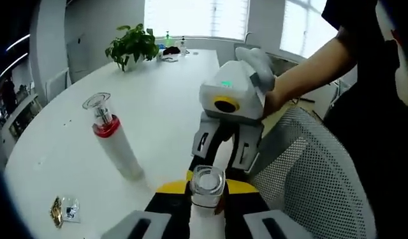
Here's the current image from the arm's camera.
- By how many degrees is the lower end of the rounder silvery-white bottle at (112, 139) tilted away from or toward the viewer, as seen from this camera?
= Away by 35°.
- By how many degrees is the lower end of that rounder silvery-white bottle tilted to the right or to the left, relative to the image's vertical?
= Right by 27°.
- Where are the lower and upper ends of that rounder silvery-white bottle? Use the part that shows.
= (138, 179) and (94, 94)
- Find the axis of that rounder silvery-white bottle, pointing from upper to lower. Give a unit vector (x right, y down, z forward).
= (0.04, 0.83, 0.56)
